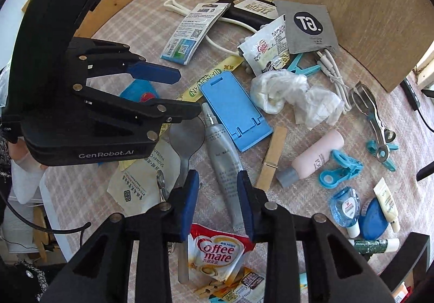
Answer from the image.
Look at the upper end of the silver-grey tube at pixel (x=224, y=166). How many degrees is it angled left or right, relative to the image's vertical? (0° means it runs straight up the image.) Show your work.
Ends: upper (x=208, y=102); lower (x=240, y=230)
Result: left by 14°
